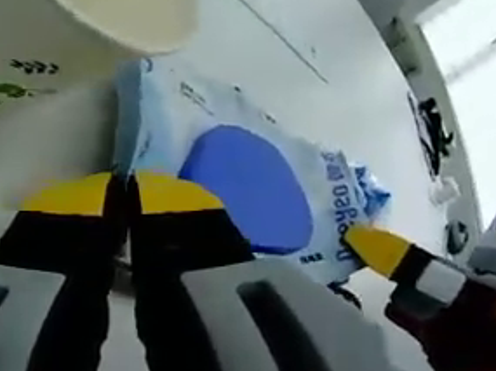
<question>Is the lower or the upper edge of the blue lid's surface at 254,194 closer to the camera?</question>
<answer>Lower</answer>
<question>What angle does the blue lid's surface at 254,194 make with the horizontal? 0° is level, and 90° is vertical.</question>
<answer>4°</answer>
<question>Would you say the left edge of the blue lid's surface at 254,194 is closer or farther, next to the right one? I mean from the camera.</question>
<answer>Closer</answer>
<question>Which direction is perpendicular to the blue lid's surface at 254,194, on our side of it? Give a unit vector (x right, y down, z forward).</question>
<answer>(0.82, -0.15, -0.56)</answer>
